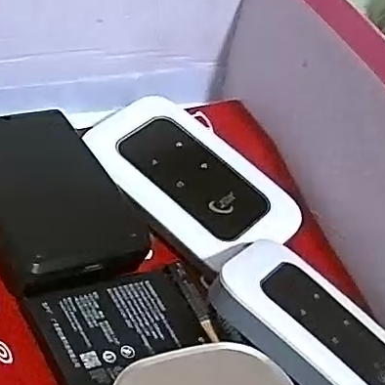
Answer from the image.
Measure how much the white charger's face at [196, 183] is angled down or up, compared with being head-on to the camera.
42 deg up
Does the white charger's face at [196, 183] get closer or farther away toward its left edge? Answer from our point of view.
closer
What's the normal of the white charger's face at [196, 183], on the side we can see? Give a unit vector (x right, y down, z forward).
x=0.22, y=-0.64, z=-0.74
